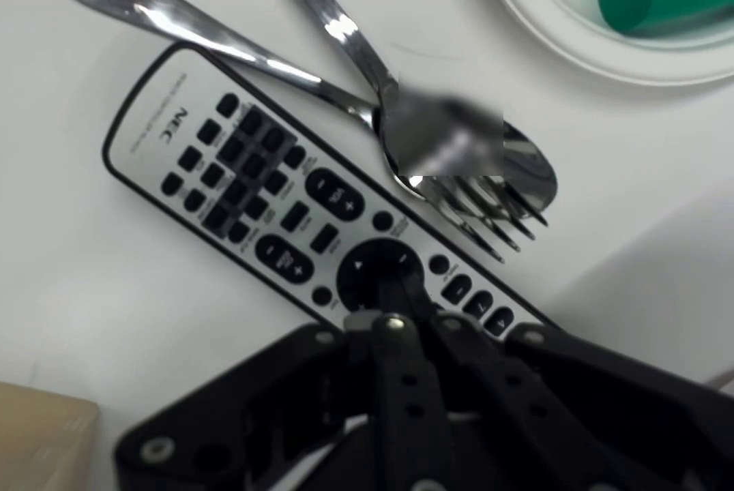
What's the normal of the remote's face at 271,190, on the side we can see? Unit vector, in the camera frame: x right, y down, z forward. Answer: (0.15, 0.22, -0.96)
